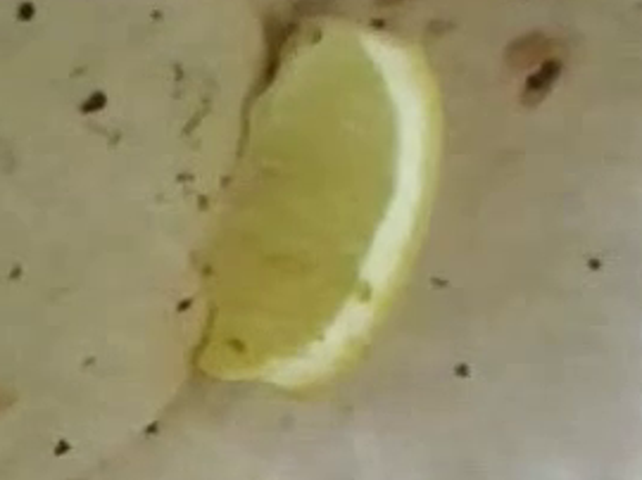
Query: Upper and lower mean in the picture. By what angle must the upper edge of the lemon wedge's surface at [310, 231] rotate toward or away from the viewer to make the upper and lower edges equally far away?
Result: turn it 7° away from the viewer
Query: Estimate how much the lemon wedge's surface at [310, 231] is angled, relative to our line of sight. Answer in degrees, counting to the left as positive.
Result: 11
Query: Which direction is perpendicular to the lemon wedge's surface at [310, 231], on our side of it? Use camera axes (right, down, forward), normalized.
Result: [-0.18, 0.13, -0.98]
